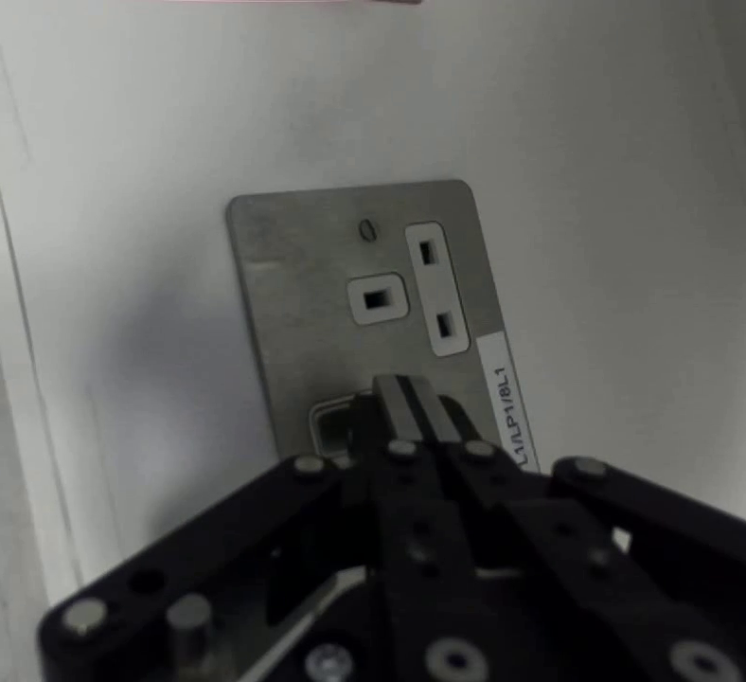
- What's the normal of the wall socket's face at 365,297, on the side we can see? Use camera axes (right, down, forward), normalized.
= [0.56, -0.15, -0.81]
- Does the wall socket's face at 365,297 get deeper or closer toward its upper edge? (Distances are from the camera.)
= deeper
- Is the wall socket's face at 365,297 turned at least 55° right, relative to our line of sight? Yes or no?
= no
